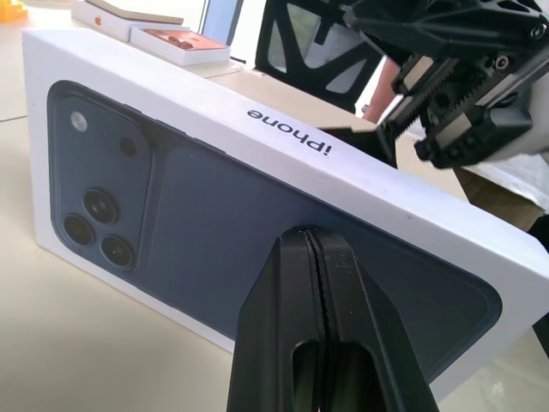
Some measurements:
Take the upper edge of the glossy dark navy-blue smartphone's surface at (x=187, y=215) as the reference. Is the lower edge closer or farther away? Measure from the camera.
Farther away
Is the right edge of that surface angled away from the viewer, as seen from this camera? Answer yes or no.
No
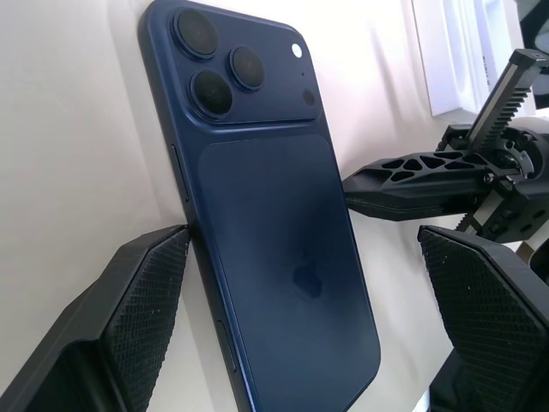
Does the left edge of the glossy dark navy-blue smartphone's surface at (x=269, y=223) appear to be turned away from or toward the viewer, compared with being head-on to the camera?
Toward
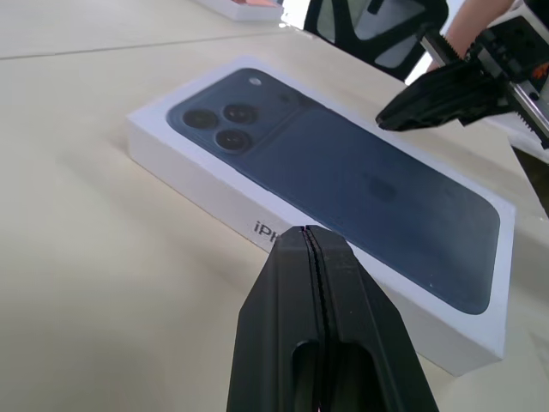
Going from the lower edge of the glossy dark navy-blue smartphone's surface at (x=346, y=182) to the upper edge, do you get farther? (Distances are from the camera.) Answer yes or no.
Yes
